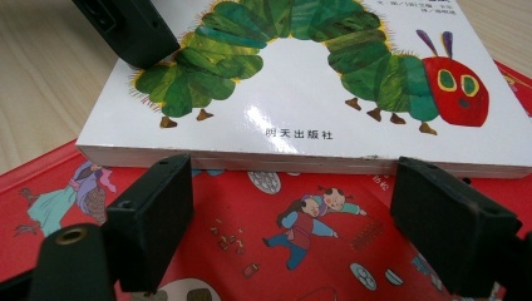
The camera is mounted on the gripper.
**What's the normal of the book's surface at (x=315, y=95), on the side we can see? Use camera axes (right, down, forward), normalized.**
x=0.03, y=-0.50, z=-0.87

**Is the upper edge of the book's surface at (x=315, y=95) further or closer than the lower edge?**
Further

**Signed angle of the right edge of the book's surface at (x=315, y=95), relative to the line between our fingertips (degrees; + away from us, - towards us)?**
1

